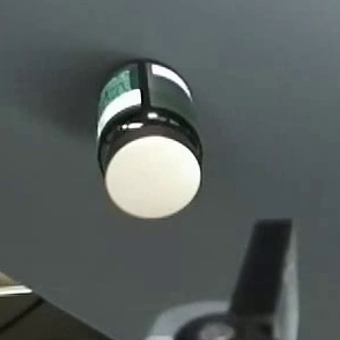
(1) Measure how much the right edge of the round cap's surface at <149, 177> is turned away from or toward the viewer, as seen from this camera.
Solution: Away by 4 degrees.
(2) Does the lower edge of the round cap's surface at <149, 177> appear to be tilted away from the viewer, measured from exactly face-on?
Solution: Yep.
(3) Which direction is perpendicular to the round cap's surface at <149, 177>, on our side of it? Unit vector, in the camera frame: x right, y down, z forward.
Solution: x=0.08, y=0.43, z=-0.90
